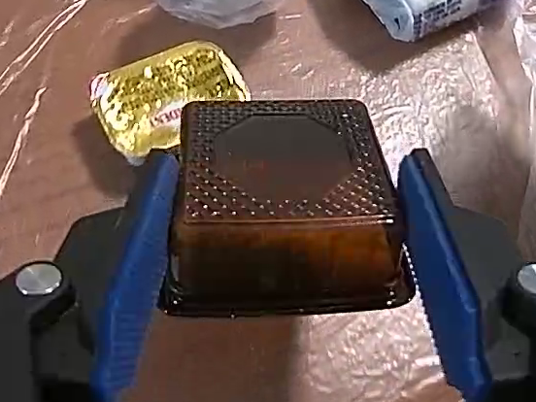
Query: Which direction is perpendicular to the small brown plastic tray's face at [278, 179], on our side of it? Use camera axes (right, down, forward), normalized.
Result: [0.02, -0.66, -0.75]
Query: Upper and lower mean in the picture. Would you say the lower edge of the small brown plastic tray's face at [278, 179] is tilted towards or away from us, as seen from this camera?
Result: Towards us.
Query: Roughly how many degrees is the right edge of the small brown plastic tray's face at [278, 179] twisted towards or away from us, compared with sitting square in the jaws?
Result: Away from us by 2°.
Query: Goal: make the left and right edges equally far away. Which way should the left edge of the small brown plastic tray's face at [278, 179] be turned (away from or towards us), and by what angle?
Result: Turn it away from us by 3°.
